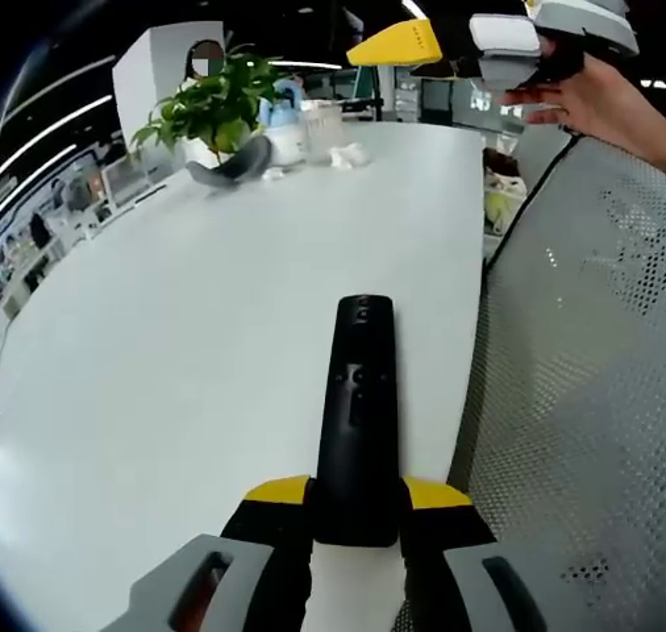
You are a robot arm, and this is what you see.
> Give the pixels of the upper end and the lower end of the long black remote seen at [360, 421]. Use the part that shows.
[367, 295] and [353, 546]
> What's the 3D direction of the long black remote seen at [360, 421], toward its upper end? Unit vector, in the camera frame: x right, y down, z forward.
[0.11, -0.79, 0.61]
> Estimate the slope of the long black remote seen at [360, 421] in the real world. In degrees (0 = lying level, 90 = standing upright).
6°
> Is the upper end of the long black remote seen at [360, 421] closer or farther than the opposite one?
farther
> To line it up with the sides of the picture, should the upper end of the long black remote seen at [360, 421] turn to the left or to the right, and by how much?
turn it to the left by 3°
